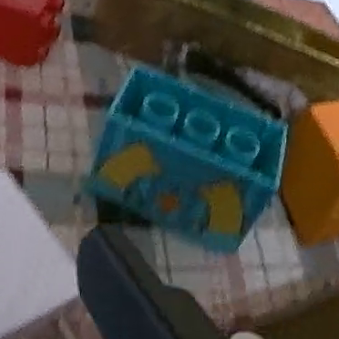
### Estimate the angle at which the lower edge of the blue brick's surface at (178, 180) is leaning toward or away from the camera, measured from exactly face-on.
42° away

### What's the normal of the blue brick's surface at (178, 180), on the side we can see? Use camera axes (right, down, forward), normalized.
x=-0.24, y=0.64, z=-0.73

